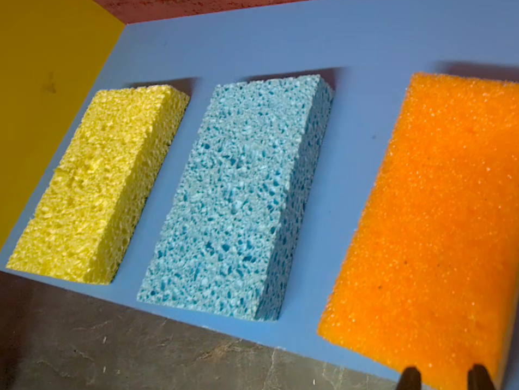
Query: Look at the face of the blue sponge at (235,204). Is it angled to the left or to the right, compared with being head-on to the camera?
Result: To the left
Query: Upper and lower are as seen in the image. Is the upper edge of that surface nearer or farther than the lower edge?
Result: Farther
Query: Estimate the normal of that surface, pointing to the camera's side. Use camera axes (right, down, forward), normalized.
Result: (-0.66, -0.34, -0.67)
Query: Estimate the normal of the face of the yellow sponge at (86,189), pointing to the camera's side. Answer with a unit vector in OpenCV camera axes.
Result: (-0.65, -0.34, -0.67)
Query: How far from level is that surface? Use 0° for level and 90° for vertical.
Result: 0°
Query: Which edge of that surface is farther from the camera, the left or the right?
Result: The left edge
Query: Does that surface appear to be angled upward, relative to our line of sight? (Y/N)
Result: Y
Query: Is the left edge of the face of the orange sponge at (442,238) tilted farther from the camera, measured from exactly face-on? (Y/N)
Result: Y
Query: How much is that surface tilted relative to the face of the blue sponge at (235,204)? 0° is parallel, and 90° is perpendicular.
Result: 2°
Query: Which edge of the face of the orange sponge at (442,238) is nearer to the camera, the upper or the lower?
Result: The lower edge
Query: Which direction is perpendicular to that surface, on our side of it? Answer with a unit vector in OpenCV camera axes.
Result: (-0.64, -0.37, -0.67)
